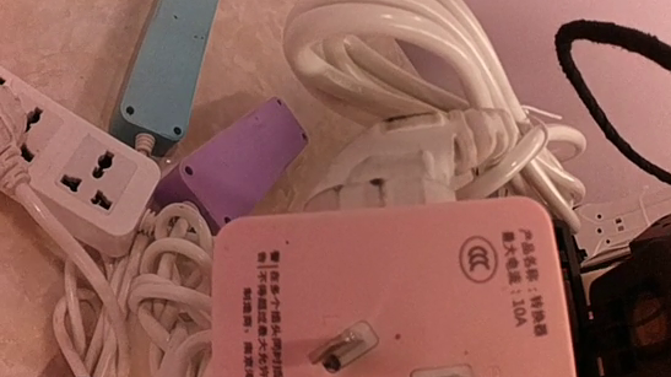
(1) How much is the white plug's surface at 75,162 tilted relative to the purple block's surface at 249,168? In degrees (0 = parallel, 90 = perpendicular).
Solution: 7°
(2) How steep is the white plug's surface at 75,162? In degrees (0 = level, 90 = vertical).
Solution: 5°
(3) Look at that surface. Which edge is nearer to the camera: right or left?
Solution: left
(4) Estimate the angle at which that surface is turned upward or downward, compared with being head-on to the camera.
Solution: 25° up
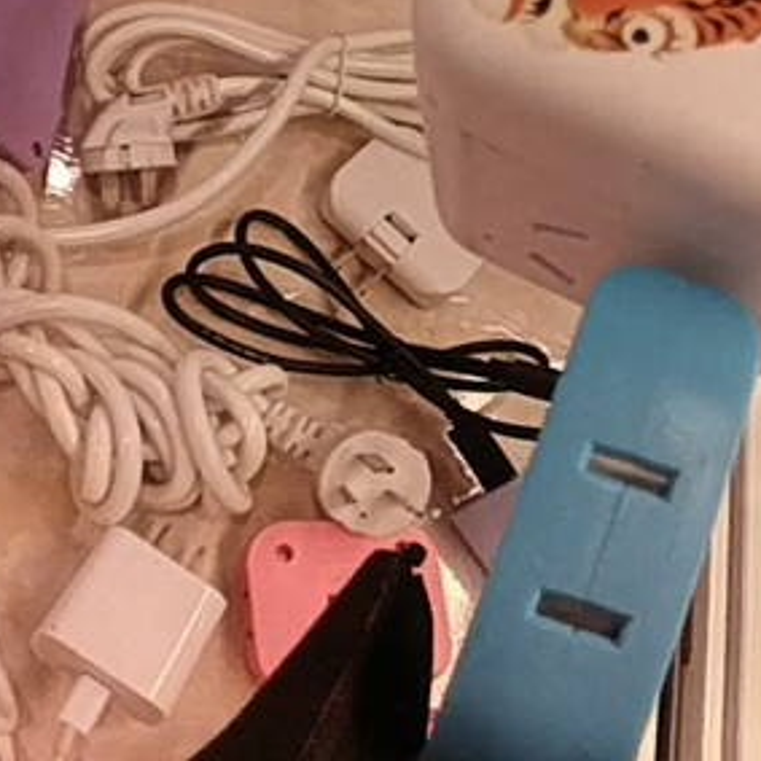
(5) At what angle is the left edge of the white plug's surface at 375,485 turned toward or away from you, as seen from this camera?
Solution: 15° toward
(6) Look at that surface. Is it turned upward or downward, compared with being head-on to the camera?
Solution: down
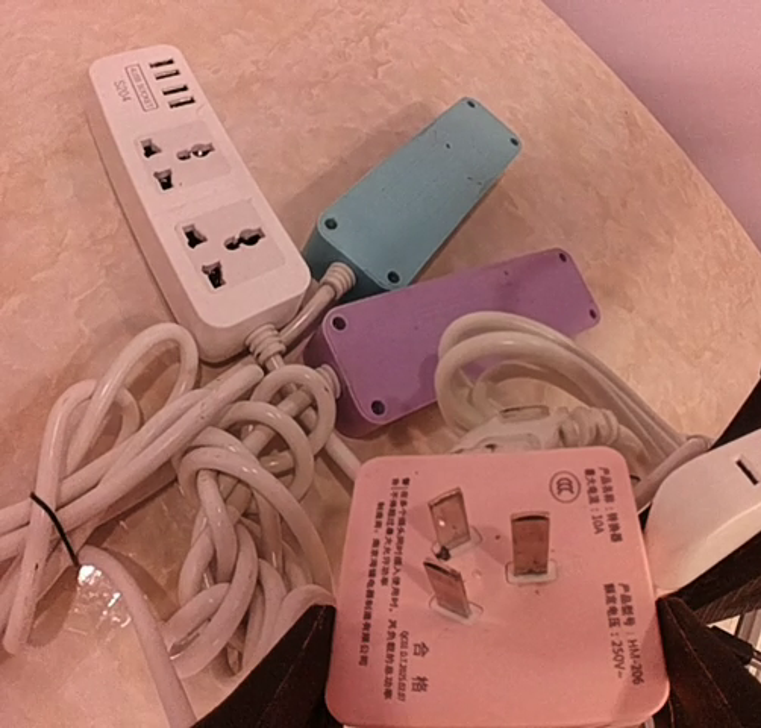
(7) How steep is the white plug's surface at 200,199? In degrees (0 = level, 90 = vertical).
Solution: 4°
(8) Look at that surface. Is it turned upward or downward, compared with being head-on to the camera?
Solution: up
